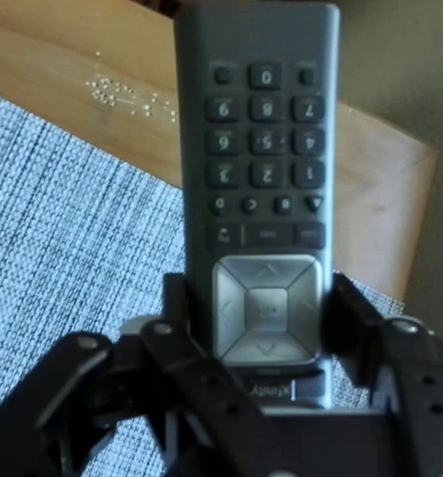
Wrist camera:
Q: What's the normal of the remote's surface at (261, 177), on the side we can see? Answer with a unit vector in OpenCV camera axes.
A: (0.12, 0.05, -0.99)
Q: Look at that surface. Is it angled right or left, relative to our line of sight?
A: Right.
